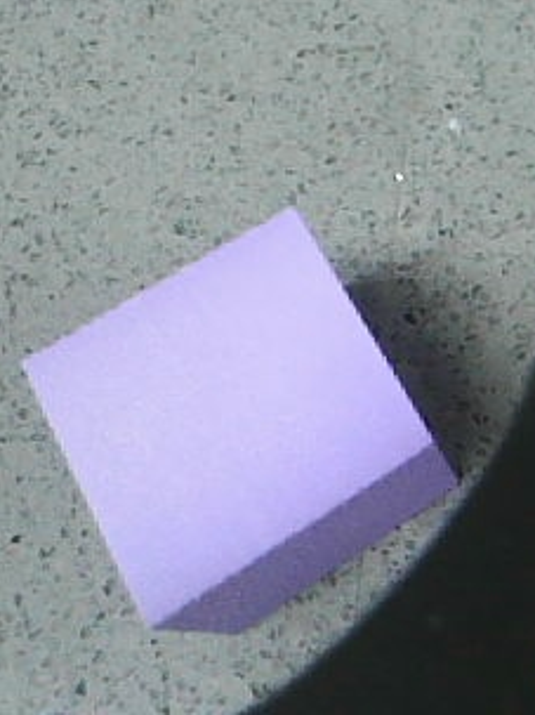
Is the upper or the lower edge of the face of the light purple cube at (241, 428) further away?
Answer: Upper.
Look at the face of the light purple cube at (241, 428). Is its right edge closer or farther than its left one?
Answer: Closer.
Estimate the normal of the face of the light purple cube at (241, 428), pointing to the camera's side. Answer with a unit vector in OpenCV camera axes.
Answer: [-0.23, -0.22, -0.95]
